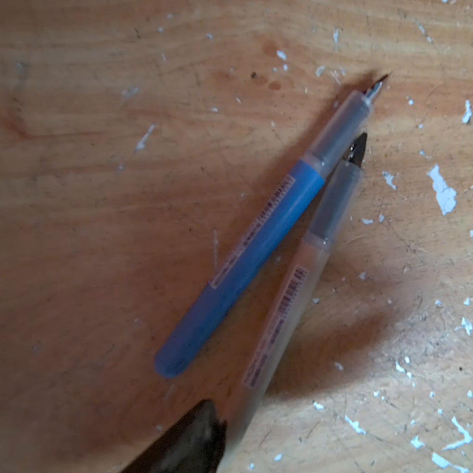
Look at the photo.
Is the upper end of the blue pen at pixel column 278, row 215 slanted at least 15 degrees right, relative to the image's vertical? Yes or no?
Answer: yes
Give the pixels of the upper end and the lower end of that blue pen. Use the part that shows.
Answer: column 382, row 71 and column 163, row 375
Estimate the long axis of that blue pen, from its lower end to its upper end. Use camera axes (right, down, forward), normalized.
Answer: [0.58, -0.80, -0.13]
